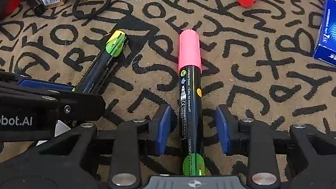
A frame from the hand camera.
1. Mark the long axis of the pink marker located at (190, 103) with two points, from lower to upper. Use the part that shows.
(192, 176) and (188, 29)
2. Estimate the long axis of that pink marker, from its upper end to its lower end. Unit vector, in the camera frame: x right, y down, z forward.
(-0.03, 0.85, -0.53)
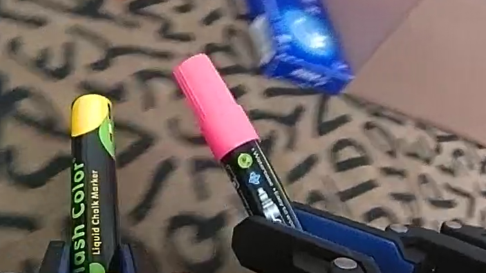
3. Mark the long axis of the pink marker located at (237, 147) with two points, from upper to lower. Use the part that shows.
(187, 59) and (285, 236)
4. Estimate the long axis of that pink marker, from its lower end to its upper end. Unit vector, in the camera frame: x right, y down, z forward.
(-0.48, -0.84, 0.26)
